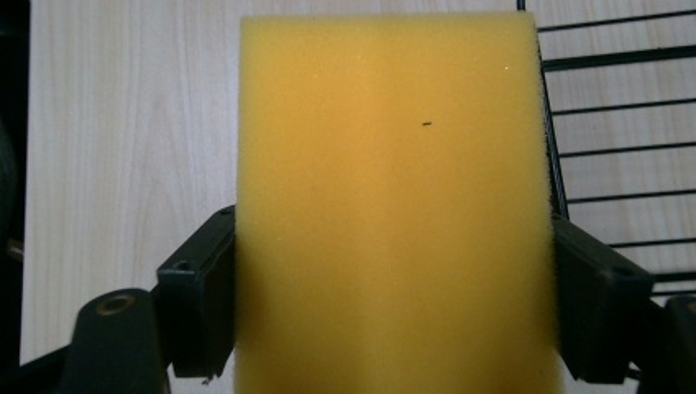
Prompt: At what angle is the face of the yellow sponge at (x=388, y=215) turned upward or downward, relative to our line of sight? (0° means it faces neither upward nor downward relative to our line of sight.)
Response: 2° up

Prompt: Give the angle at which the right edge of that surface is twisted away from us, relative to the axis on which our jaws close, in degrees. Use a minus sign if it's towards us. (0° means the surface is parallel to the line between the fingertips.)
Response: -1

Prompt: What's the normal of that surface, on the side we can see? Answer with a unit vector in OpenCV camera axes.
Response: x=-0.01, y=-0.08, z=-1.00

